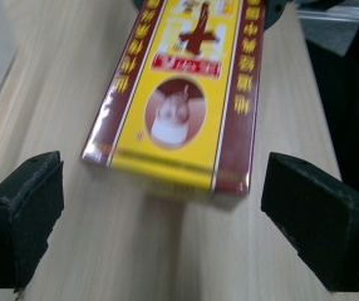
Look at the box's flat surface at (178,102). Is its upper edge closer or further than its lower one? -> Further
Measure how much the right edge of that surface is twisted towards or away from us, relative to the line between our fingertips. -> 3 degrees towards
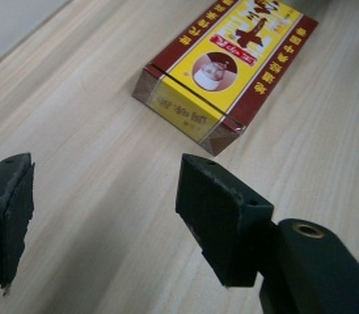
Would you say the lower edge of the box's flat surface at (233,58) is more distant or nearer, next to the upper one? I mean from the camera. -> Nearer
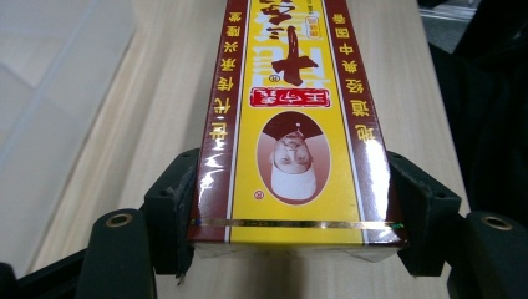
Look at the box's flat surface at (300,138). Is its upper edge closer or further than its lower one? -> Further
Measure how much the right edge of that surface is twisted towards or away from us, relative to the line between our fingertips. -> 1 degree away
